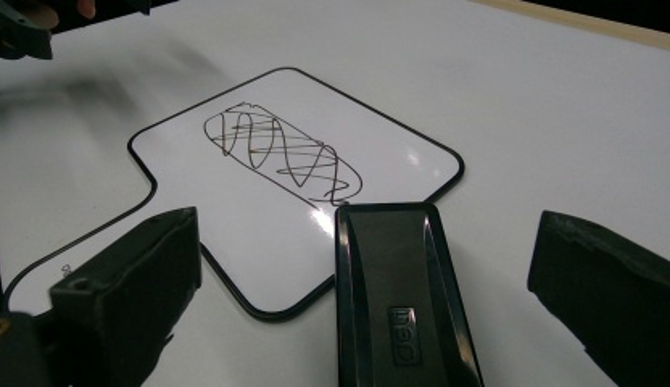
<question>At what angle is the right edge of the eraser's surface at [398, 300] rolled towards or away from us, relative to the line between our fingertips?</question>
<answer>Towards by 4 degrees</answer>
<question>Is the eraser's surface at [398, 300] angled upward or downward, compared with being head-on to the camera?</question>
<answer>Up</answer>
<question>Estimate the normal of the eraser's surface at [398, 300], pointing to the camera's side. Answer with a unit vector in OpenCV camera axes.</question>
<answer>(-0.04, -0.66, -0.75)</answer>
